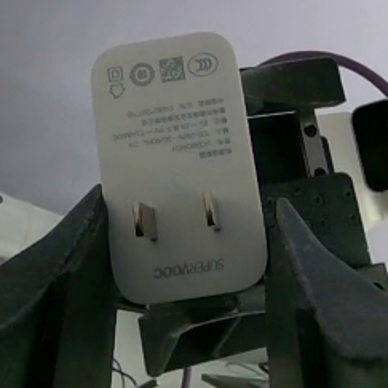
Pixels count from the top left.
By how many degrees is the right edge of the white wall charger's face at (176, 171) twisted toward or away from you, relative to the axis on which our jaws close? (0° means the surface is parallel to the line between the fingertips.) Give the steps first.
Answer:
Normal (right, down, forward): (-0.05, -0.07, -1.00)
Line between the fingertips: (1.00, 0.01, -0.05)
Result: 0 degrees.
